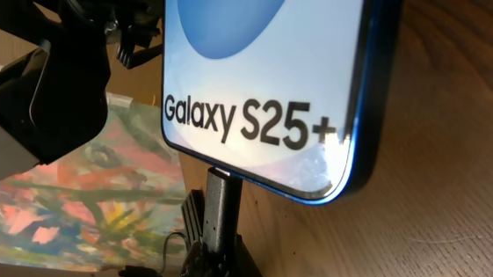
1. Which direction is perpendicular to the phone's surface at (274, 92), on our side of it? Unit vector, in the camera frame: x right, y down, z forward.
(-0.67, 0.01, -0.74)
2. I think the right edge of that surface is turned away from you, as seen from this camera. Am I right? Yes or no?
No.
